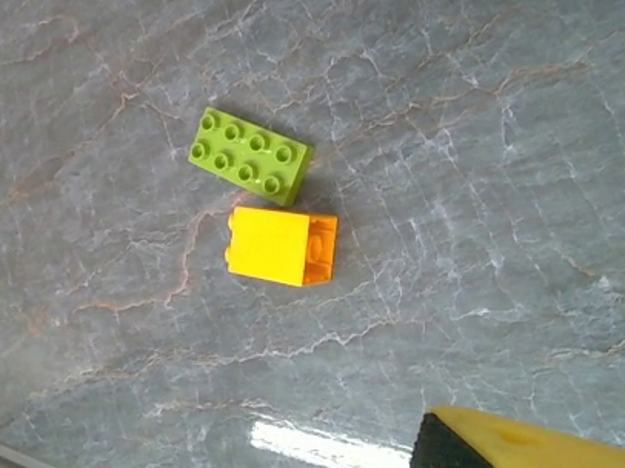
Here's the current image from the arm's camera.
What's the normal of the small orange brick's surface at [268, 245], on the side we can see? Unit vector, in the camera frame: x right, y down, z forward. x=-0.42, y=0.00, z=-0.91
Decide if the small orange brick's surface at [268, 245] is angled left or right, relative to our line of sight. left
